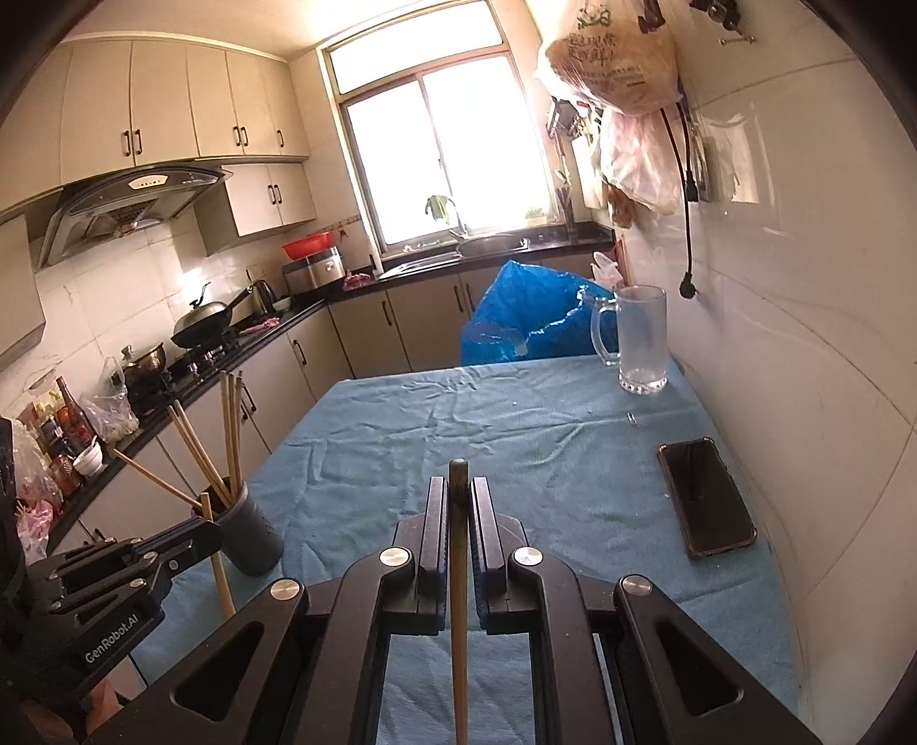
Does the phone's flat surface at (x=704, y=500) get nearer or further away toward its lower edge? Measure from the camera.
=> Nearer
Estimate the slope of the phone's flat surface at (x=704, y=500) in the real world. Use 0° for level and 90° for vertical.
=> 4 degrees
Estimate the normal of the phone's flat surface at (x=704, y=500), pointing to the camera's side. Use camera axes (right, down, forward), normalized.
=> x=-0.29, y=-0.86, z=-0.42
